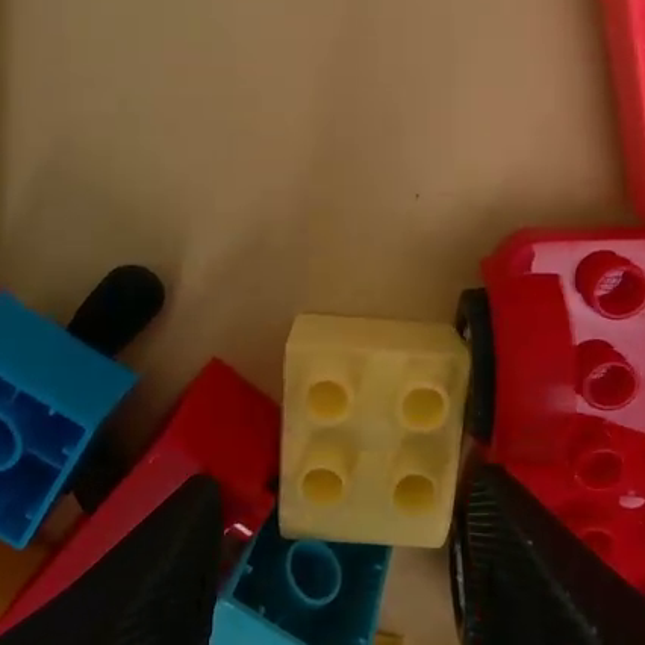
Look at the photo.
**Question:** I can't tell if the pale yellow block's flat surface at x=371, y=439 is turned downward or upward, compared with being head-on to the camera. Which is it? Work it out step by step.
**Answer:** Normal (right, down, forward): (-0.10, 0.29, -0.95)
Result: down

